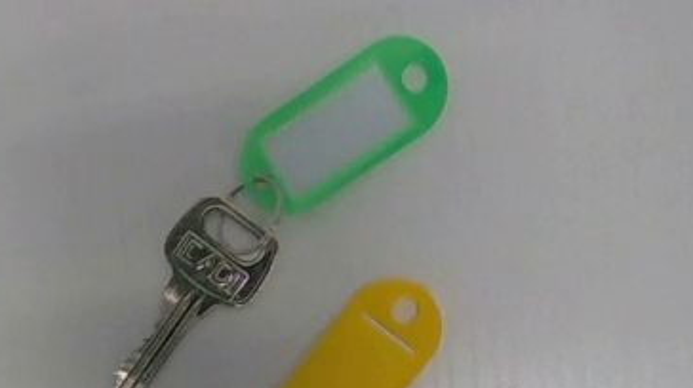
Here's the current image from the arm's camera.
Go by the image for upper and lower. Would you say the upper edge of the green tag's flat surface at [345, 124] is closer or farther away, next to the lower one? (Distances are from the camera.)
Farther away.
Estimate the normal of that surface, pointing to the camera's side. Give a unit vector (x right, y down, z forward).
x=0.04, y=-0.21, z=-0.98
